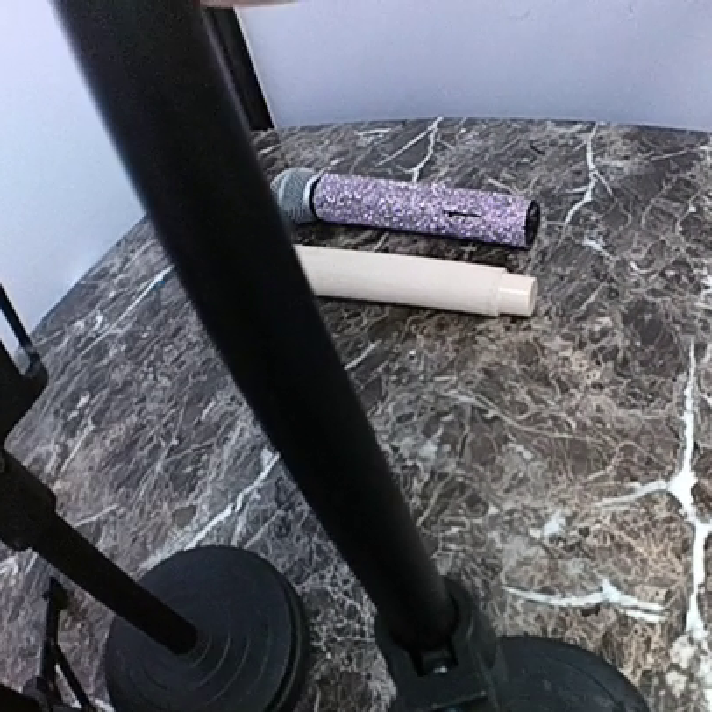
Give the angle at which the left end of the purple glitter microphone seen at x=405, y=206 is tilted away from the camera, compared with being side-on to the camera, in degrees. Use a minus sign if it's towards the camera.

32

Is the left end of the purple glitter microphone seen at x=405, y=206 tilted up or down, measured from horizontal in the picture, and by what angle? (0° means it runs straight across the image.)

Up by 7 degrees.

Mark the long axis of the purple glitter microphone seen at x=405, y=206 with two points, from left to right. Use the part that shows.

x=271, y=194 and x=538, y=225

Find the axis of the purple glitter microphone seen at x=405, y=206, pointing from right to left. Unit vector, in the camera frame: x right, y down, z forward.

[-0.82, -0.21, 0.53]

